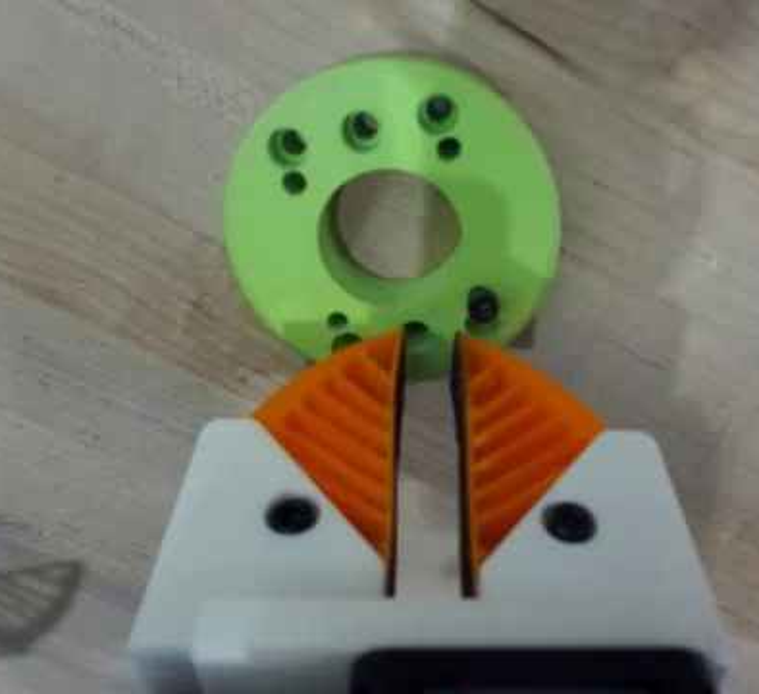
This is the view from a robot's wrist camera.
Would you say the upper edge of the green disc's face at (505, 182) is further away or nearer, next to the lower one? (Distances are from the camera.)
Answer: nearer
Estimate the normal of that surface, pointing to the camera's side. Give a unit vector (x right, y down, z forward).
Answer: (-0.07, 0.42, -0.91)
